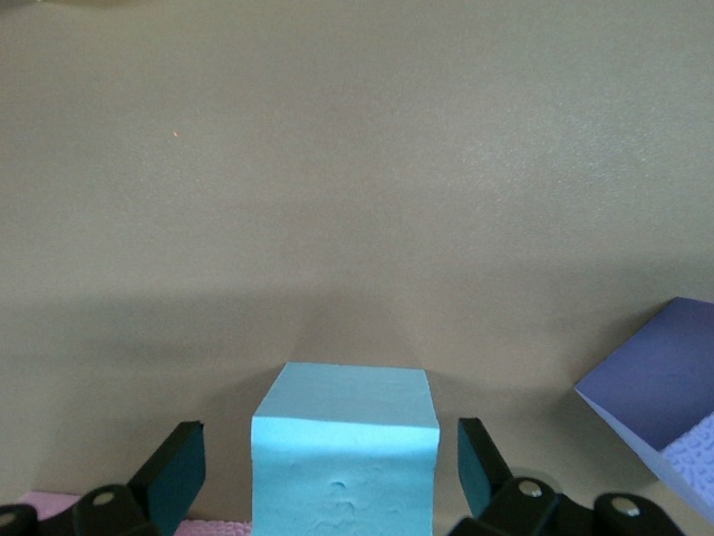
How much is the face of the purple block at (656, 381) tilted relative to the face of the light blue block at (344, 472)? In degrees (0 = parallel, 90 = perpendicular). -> 89 degrees
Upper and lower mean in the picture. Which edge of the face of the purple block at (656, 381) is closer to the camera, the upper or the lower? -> lower
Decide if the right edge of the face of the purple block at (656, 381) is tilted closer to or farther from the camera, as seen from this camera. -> closer
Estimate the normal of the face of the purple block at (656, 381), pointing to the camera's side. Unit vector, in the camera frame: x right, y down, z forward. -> x=-0.69, y=-0.72, z=-0.06
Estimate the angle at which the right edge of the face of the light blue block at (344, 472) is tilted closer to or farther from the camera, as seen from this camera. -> 3 degrees closer
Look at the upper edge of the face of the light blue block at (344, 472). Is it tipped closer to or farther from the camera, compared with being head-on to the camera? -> closer
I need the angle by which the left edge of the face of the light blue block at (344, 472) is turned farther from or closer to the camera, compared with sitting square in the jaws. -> 1 degree farther
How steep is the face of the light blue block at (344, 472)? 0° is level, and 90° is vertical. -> 2 degrees
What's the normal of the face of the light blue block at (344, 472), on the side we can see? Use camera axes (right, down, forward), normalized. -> x=-0.02, y=0.08, z=-1.00
